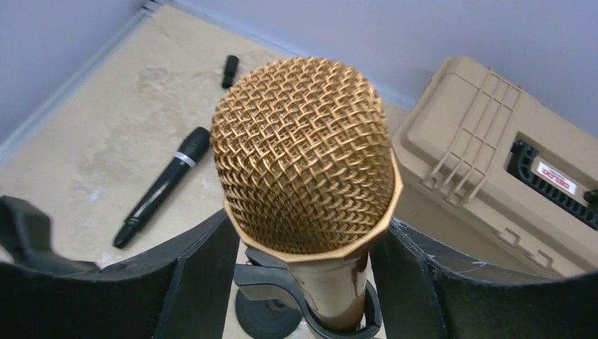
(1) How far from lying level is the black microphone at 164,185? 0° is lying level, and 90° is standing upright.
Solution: 6°
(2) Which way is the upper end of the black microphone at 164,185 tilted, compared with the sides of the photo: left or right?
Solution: Right
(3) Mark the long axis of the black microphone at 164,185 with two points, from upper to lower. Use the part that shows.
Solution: 207,130 and 115,247
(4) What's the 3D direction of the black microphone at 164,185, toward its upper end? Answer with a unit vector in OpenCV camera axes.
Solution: (0.50, -0.79, 0.35)
